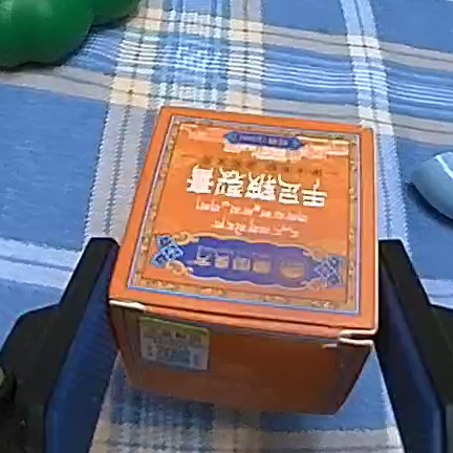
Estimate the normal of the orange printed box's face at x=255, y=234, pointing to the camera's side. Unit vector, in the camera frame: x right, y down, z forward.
[0.01, -0.51, -0.86]
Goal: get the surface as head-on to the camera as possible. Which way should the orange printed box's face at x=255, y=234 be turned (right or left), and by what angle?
Turn it 3 degrees left.
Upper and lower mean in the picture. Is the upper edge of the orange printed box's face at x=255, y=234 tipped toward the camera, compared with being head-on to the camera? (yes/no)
No.
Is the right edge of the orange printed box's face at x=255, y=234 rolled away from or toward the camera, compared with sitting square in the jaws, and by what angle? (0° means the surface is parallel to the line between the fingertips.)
2 degrees away from the camera.
